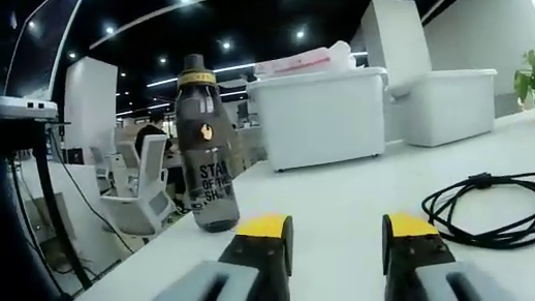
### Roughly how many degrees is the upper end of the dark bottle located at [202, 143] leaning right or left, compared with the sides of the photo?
7 degrees left.

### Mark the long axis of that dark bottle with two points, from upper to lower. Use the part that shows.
[199, 54] and [221, 230]

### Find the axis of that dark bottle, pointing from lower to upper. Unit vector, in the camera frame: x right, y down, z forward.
[-0.15, -0.99, 0.00]

